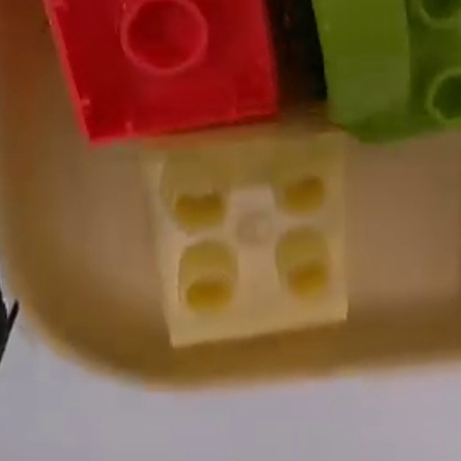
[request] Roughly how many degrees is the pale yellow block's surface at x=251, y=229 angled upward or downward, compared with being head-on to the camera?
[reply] Down by 35 degrees.
